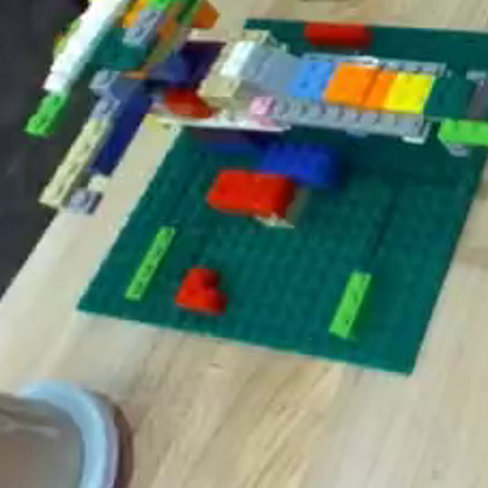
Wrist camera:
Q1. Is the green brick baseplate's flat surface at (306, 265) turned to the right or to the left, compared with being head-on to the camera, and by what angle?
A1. 33 degrees left

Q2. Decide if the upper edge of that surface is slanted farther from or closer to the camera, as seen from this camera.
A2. farther

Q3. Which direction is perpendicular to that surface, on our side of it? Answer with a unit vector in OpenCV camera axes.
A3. x=-0.54, y=-0.40, z=-0.74

